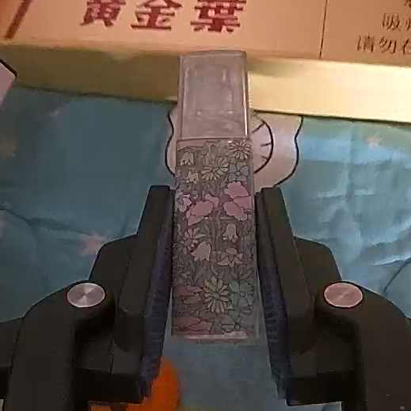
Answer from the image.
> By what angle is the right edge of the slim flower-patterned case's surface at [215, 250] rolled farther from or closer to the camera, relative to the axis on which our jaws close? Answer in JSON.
{"direction": "closer", "degrees": 6}
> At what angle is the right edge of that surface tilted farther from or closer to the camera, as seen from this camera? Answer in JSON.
{"direction": "closer", "degrees": 7}
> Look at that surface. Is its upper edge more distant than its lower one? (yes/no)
yes
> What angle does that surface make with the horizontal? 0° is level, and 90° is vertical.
5 degrees
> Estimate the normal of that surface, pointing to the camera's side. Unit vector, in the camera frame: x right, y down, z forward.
(-0.13, -0.32, -0.94)
